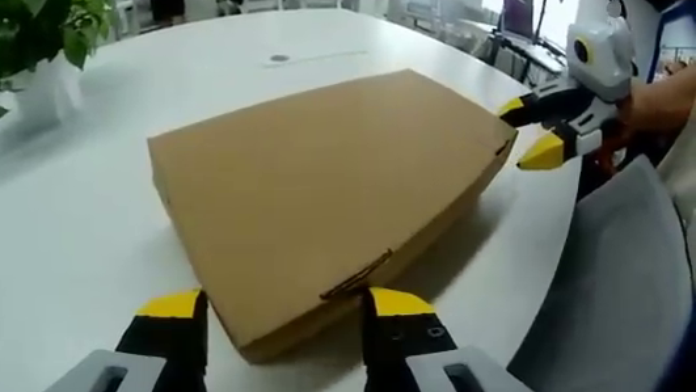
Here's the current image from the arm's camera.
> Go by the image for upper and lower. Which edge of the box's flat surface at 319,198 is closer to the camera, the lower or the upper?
the lower edge
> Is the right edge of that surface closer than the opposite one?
no
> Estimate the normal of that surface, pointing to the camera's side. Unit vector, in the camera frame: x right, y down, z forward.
x=0.18, y=-0.67, z=-0.72
